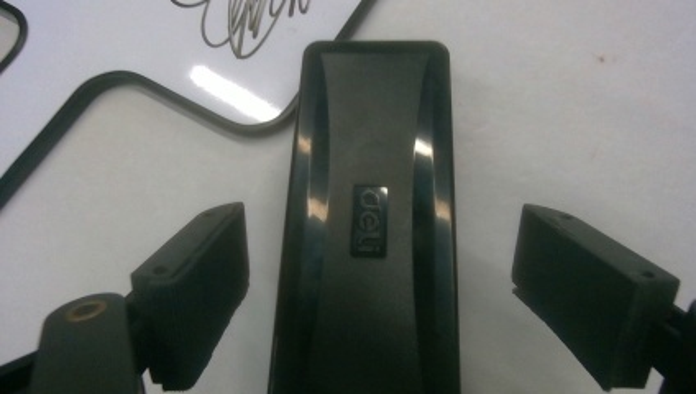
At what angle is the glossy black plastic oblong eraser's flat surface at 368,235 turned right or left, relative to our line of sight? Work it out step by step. Normal (right, down, forward): x=-0.05, y=-0.26, z=-0.97
Result: 0°.
